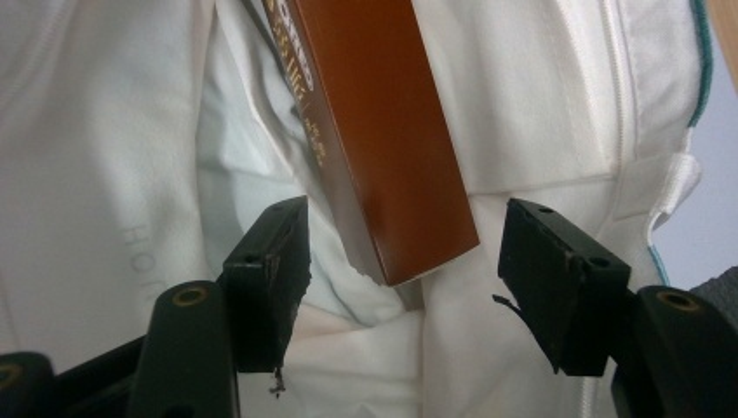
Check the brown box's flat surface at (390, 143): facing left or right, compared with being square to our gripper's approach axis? right
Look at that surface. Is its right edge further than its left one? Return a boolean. true
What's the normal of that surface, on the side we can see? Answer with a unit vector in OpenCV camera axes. (0.32, 0.05, -0.95)
